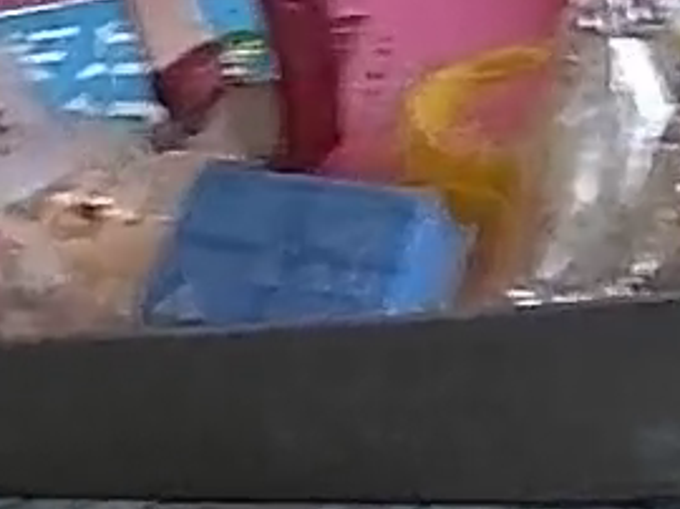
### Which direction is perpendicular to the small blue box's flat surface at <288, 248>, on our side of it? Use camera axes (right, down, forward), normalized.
(-0.26, -0.58, -0.77)

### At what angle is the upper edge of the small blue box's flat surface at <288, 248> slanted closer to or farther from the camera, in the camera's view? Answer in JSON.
{"direction": "farther", "degrees": 37}

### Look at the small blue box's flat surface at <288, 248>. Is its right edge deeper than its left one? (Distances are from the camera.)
No

